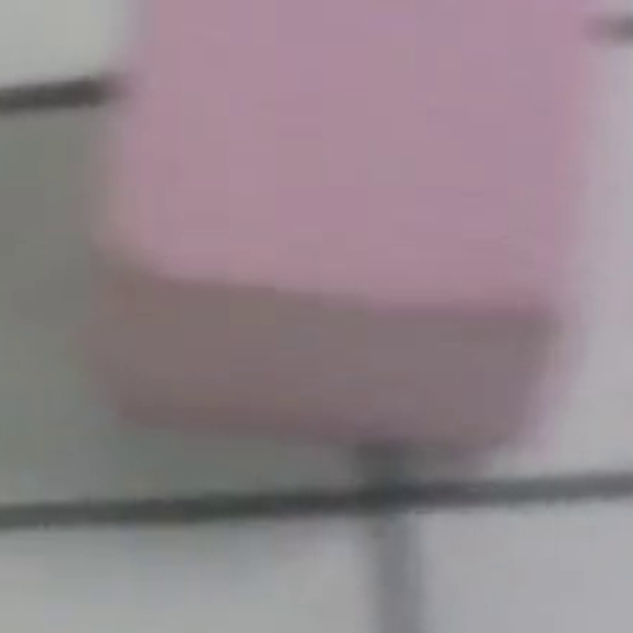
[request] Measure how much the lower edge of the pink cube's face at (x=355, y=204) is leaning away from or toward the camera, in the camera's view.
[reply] Toward by 22 degrees
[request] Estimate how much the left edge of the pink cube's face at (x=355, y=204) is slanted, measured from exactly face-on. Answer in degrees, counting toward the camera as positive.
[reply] 4
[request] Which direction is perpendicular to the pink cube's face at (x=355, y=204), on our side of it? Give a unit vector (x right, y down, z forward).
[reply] [0.06, -0.34, -0.94]
